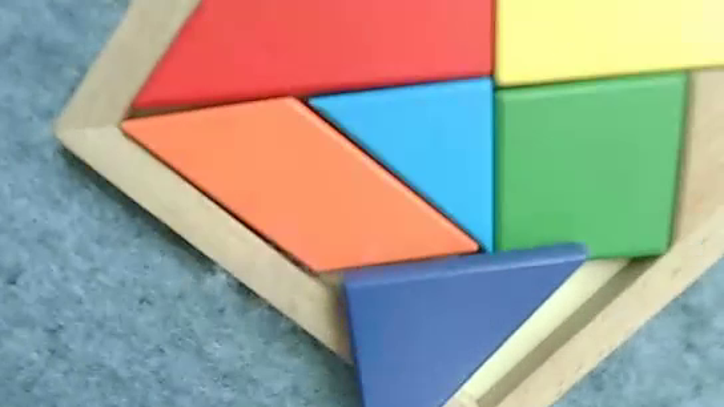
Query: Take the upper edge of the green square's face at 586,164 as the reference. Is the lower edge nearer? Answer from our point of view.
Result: no
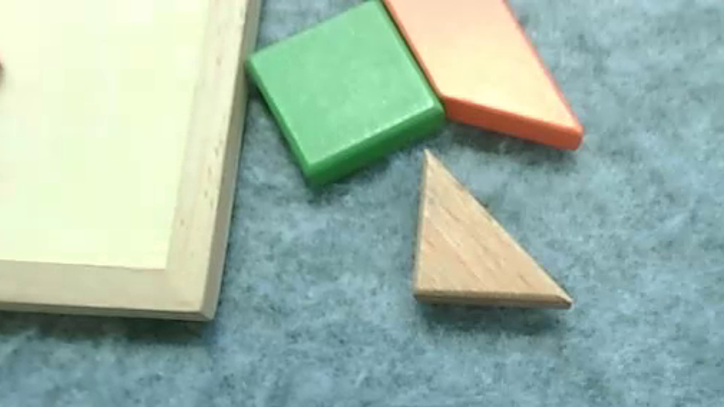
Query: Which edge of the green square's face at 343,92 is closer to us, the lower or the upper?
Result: lower
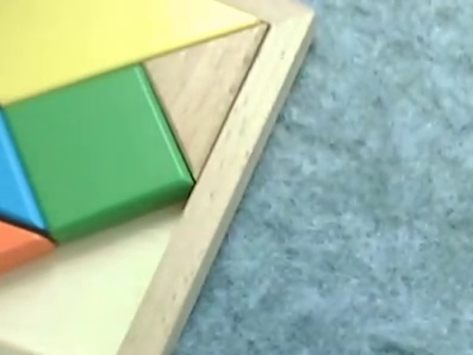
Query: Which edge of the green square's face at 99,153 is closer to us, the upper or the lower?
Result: lower
